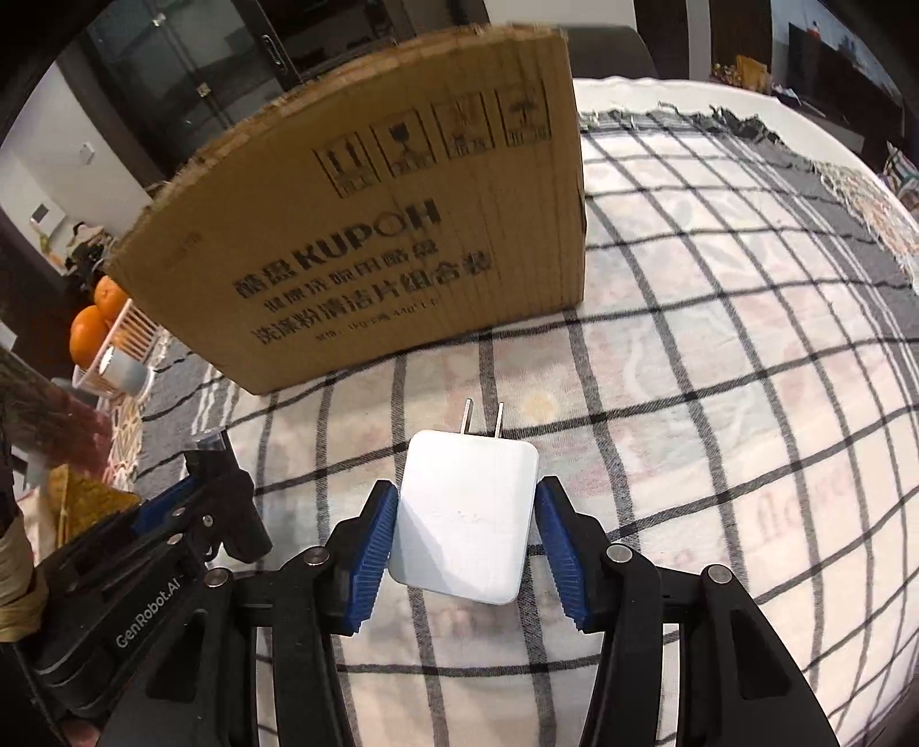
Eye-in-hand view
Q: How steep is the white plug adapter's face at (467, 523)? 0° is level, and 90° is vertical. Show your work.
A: Normal (right, down, forward): [-0.19, -0.36, -0.91]
Up: [-0.25, -0.47, -0.84]
Result: 8°
